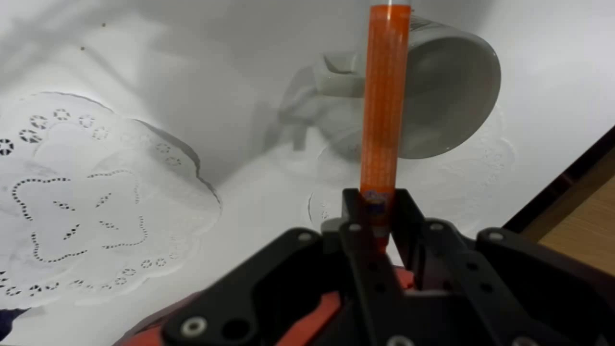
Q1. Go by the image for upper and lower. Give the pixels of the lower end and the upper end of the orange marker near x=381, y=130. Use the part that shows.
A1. x=376, y=249 and x=387, y=0

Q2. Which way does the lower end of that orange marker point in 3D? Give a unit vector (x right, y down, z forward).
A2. [0.02, 0.95, 0.30]

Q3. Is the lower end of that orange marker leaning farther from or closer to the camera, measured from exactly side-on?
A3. farther

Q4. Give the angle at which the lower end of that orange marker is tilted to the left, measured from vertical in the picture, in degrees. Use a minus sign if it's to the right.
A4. 3

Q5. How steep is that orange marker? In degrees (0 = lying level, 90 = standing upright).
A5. 21°

